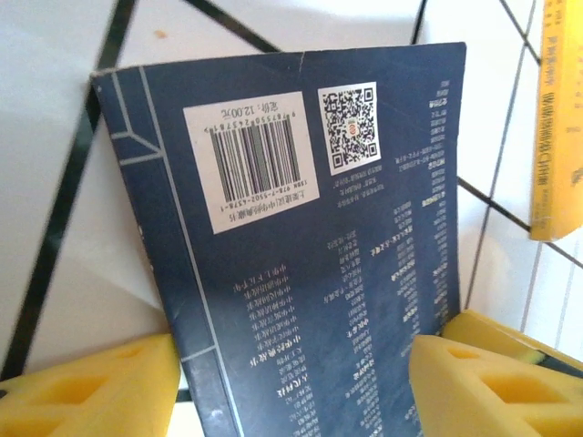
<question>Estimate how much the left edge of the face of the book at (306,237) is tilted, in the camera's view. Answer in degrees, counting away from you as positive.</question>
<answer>-41</answer>
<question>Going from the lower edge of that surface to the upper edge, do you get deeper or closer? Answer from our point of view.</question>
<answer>Closer.</answer>
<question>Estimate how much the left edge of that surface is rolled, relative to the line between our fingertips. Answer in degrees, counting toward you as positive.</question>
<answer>38</answer>
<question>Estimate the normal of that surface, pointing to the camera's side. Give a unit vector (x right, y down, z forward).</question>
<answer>x=0.62, y=0.11, z=-0.78</answer>
